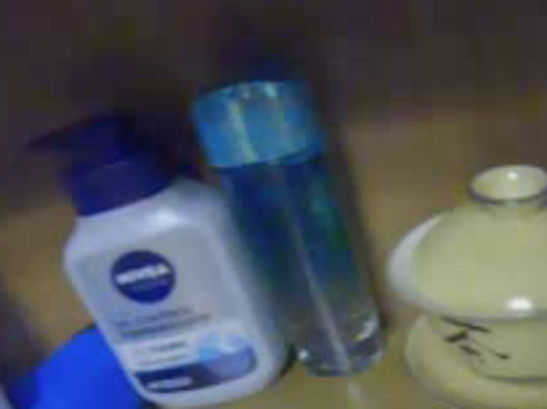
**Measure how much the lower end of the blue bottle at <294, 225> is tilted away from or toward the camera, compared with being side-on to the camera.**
away by 33 degrees

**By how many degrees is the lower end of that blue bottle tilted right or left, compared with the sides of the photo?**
right by 20 degrees

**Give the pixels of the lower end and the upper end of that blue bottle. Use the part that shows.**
<349, 373> and <243, 80>

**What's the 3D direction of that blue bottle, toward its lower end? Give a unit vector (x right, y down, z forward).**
(0.28, 0.83, 0.49)

